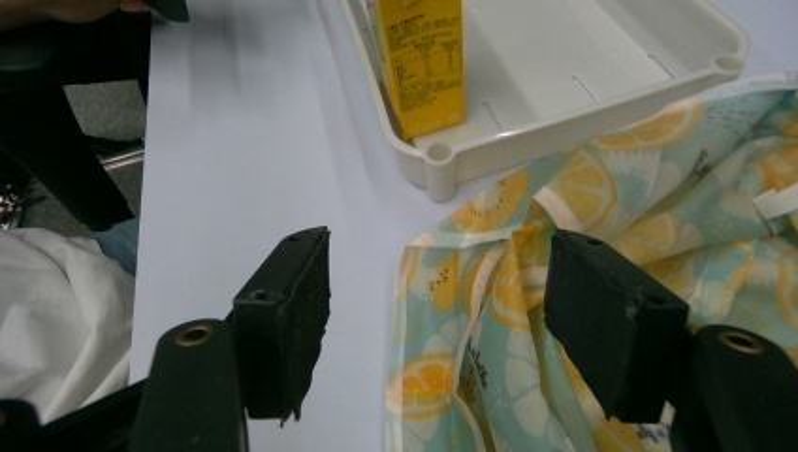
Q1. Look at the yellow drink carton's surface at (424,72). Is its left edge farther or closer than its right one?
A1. closer

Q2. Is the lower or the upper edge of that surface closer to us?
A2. upper

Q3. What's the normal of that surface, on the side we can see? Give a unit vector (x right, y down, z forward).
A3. [0.27, 0.78, -0.56]

